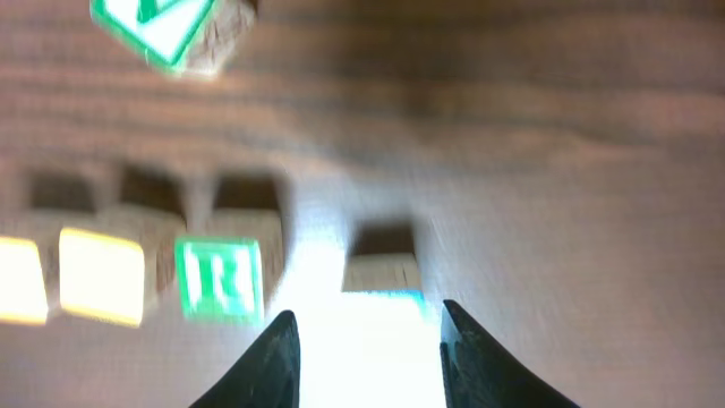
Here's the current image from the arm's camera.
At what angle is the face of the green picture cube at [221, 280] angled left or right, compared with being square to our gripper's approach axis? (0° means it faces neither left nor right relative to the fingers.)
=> Left by 2 deg
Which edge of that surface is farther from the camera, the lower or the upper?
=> Lower
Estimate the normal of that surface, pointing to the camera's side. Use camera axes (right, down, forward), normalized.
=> x=-0.04, y=0.24, z=-0.97
